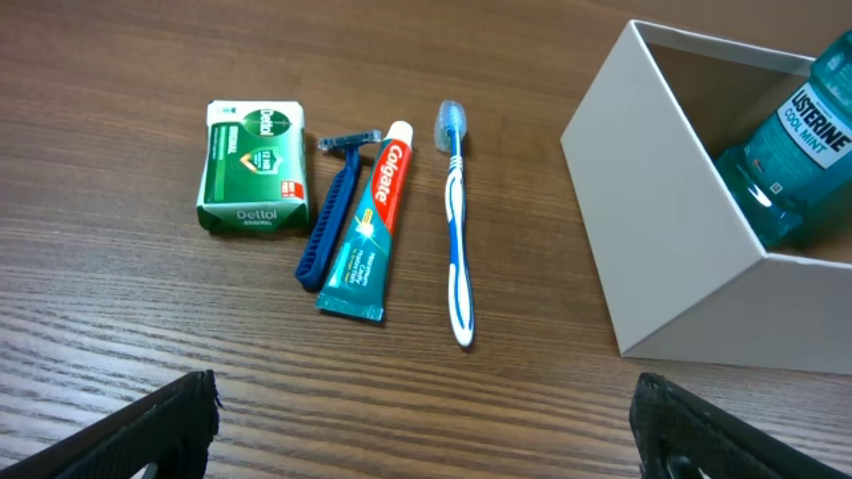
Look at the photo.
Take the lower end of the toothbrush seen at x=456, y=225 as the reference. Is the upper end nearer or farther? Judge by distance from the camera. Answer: Farther
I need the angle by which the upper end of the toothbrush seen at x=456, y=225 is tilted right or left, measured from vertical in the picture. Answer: 4 degrees left
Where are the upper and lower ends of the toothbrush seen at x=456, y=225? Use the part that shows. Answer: x=448, y=100 and x=464, y=348
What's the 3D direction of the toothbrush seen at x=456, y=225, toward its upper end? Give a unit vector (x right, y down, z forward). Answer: (-0.01, -0.83, 0.55)
